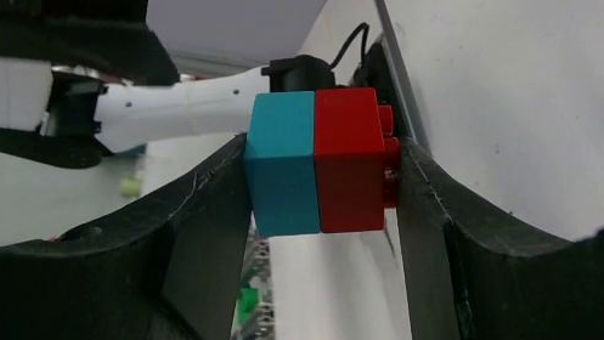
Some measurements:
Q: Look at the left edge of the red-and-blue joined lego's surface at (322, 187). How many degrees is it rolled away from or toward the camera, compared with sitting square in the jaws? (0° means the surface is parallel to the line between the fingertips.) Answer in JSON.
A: {"direction": "toward", "degrees": 2}
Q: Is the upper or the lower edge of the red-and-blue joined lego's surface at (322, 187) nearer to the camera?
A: Upper
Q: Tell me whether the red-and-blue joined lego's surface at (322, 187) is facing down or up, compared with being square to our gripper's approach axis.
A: Up
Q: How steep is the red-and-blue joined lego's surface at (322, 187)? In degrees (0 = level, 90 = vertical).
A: 75 deg
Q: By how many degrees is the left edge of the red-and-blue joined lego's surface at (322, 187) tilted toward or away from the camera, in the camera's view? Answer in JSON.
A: {"direction": "away", "degrees": 1}
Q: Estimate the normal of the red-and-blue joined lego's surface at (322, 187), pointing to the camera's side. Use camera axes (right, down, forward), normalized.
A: x=-0.04, y=0.65, z=-0.76
